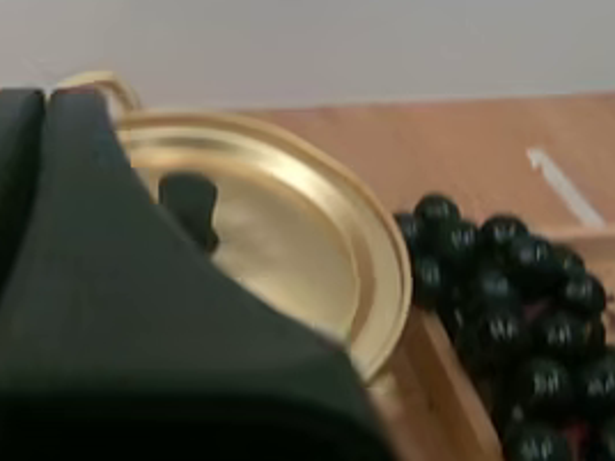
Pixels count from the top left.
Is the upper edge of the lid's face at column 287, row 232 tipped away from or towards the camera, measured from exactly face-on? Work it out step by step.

Normal (right, down, forward): [0.21, -0.77, -0.60]
Result: Away.

